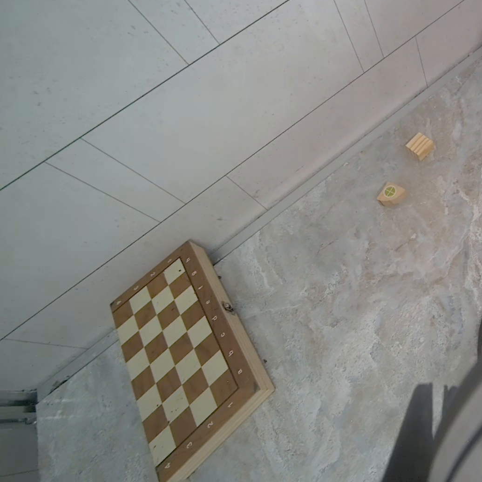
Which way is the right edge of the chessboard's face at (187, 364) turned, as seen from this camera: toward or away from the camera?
toward
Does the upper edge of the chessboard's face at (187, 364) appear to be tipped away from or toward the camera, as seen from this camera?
away
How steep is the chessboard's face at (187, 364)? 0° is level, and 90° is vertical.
0°
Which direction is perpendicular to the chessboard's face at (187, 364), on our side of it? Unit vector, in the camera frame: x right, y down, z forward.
x=-0.61, y=-0.40, z=-0.68
